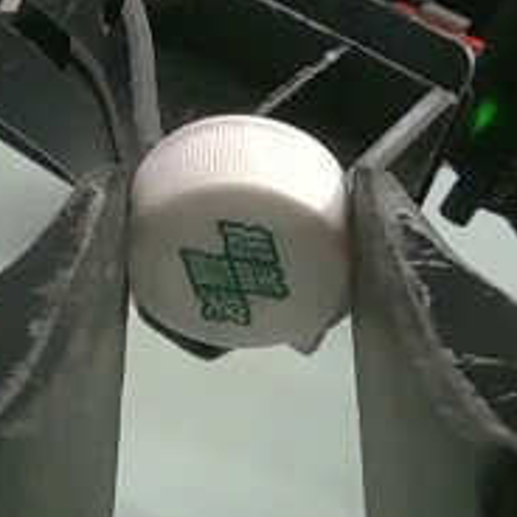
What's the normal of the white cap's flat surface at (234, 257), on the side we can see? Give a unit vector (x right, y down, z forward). (-0.16, 0.63, -0.76)
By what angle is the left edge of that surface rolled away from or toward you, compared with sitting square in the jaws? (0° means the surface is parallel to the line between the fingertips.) 9° away
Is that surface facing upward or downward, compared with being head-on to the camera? Down
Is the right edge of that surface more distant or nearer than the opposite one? Nearer
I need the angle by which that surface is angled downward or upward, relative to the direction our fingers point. 21° up
